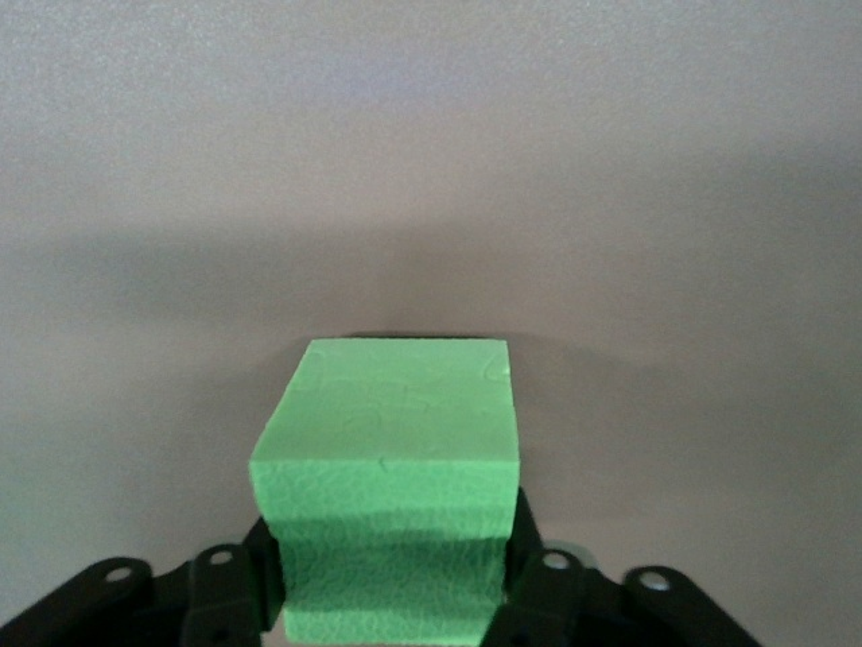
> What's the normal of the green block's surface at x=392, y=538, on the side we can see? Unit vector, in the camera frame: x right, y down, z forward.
[-0.01, 0.38, -0.92]
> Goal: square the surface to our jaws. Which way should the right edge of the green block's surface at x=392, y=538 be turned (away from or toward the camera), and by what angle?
0°.
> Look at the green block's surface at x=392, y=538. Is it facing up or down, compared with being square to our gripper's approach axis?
Down.
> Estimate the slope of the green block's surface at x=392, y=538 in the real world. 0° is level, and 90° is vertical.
3°.
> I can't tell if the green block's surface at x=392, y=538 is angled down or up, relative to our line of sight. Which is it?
Down.
